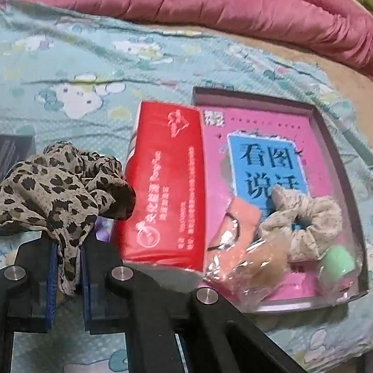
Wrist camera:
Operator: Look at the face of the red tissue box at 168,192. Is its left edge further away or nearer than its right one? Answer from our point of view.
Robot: Nearer
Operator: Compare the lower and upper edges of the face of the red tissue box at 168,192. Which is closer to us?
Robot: The lower edge
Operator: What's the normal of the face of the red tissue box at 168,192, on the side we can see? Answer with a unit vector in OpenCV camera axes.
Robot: x=0.24, y=-0.57, z=-0.79
